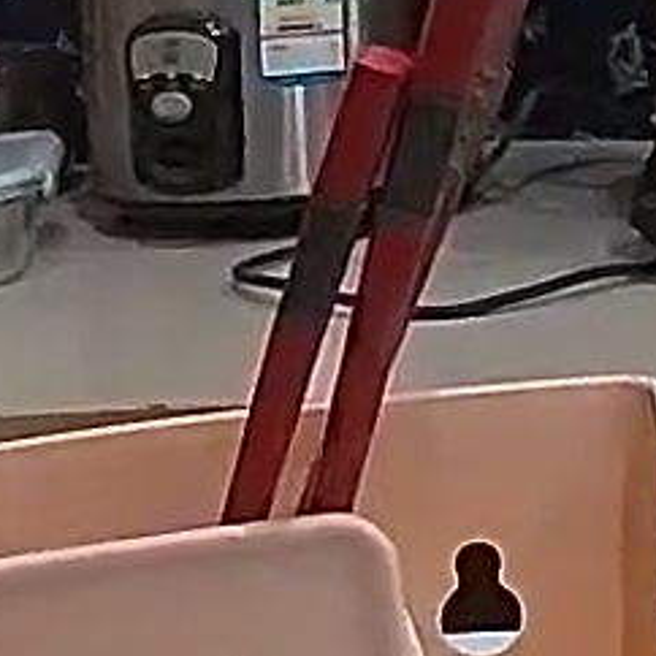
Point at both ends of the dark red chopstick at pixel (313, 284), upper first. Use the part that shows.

(391, 46) and (242, 526)

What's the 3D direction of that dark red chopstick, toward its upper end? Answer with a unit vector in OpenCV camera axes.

[0.24, -0.81, -0.53]

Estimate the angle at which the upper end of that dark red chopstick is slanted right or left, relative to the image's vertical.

17 degrees right

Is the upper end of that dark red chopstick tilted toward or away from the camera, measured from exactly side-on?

toward the camera

